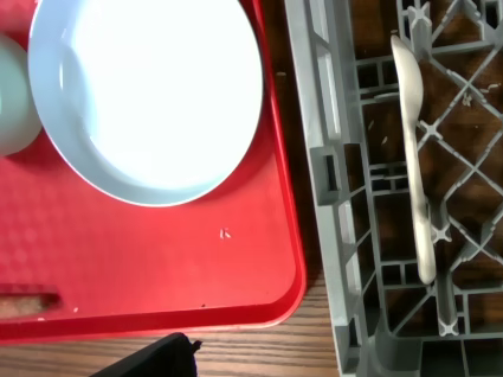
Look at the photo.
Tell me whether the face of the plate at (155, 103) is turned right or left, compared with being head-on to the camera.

left

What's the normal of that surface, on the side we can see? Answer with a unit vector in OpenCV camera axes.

x=-0.46, y=0.13, z=-0.88

